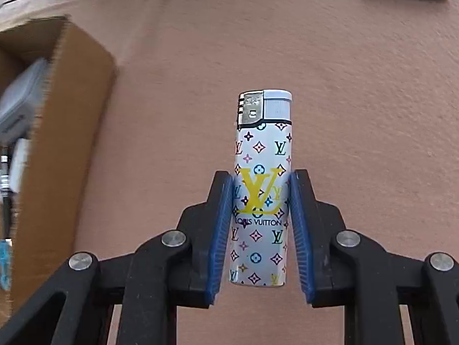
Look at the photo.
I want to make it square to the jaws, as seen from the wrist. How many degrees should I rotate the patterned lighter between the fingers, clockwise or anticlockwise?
turn it 2 deg anticlockwise
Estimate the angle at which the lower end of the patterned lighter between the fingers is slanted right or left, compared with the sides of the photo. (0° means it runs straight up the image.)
2 deg left
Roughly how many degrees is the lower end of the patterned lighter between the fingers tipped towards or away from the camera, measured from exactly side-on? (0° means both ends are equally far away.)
0 deg
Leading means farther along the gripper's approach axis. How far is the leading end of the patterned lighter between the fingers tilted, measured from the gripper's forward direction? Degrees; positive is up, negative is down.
59
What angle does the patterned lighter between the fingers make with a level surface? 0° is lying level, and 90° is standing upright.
6 deg
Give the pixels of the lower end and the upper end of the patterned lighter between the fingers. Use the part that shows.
(257, 286) and (262, 89)
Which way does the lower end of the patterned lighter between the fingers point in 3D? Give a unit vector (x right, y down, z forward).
x=-0.04, y=1.00, z=-0.04
